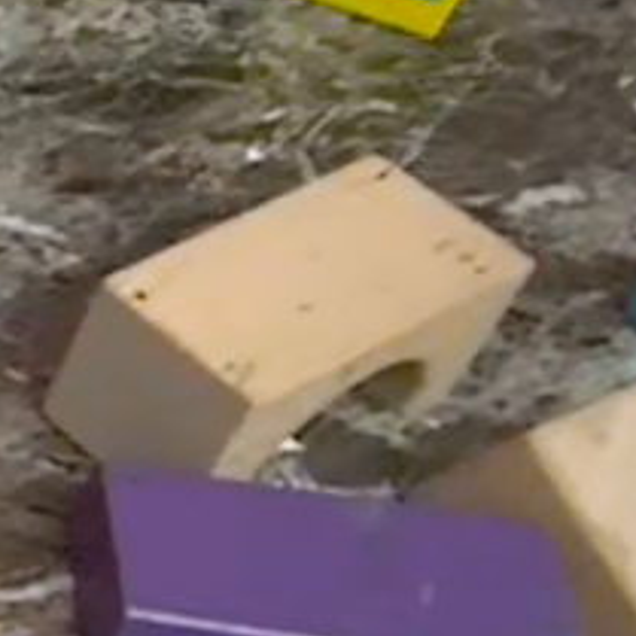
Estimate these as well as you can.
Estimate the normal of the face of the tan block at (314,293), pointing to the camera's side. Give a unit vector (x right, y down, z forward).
[0.40, -0.67, -0.62]
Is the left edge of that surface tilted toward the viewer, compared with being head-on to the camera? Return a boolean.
true
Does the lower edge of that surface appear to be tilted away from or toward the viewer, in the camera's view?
toward
